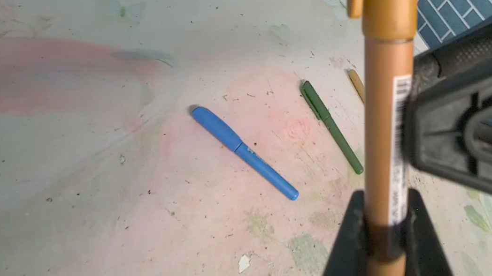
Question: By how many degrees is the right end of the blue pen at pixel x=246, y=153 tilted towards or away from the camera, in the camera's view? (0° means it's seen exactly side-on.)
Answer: towards by 3°

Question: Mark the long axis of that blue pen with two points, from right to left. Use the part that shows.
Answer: x=296, y=198 and x=194, y=107

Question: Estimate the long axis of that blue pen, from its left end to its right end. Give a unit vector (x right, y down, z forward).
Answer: x=0.75, y=0.66, z=-0.07

